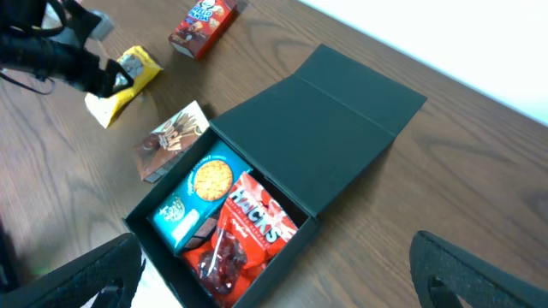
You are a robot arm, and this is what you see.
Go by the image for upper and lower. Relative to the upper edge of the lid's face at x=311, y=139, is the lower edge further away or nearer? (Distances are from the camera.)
Nearer
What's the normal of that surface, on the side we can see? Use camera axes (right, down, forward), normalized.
(0.05, -0.64, -0.77)
